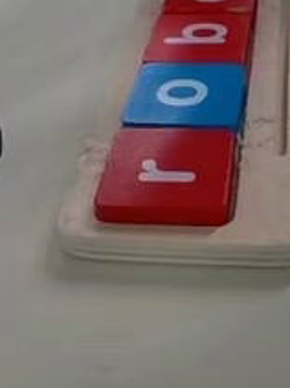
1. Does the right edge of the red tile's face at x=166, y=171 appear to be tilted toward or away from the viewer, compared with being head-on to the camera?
Toward the viewer.
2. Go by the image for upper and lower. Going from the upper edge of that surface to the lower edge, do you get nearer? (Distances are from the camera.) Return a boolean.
True
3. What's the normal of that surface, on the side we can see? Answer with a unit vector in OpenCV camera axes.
(-0.12, -0.74, -0.66)
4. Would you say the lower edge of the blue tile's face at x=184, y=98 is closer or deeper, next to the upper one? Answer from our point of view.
Closer.
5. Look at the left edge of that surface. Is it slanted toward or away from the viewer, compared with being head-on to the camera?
Away from the viewer.
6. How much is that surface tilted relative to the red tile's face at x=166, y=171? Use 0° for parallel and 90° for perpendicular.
2 degrees.
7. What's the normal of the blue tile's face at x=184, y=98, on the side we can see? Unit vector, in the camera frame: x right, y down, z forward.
(-0.12, -0.76, -0.63)
